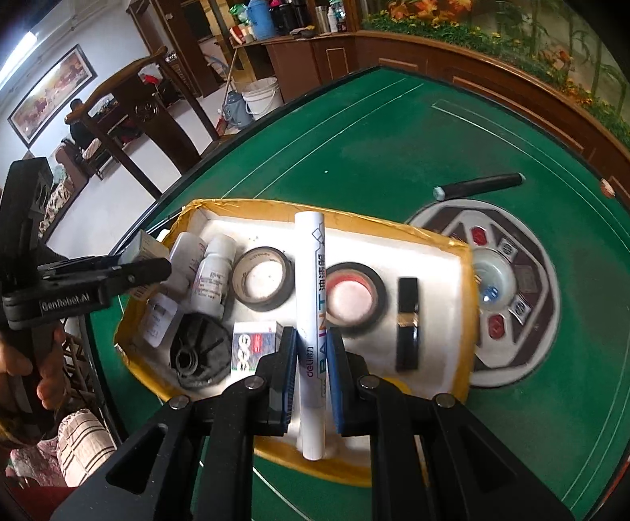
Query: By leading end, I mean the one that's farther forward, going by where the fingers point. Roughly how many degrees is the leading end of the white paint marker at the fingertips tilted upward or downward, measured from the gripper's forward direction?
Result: upward by 72 deg
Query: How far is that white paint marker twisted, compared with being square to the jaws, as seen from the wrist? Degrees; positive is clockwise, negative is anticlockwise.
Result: -1
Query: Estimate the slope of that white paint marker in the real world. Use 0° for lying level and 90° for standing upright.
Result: 24 deg
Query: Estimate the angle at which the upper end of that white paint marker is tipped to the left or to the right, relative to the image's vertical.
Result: to the left by 1 deg
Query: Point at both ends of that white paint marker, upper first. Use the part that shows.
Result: x=309, y=211 and x=314, y=460
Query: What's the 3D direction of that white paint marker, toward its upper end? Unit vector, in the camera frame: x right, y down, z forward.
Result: x=-0.02, y=-1.00, z=0.09
